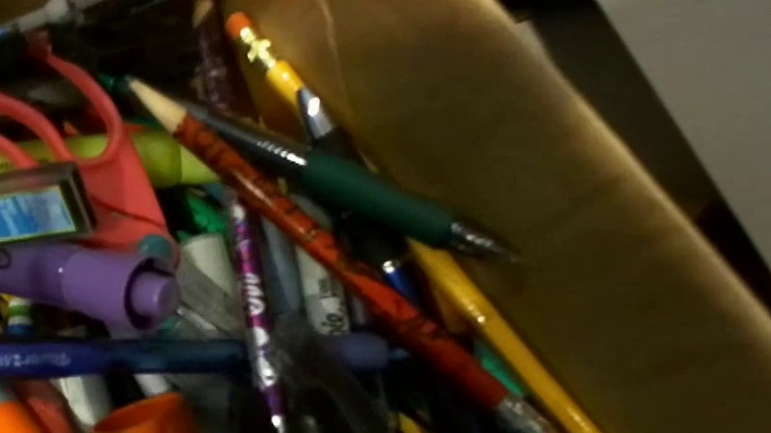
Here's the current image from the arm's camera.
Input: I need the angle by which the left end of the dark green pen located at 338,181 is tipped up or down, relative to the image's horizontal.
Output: 25 degrees up.
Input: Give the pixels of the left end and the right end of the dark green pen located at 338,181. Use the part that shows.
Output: 175,104 and 512,264
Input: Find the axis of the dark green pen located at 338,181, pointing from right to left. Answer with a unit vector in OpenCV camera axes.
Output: x=-0.89, y=-0.46, z=-0.05
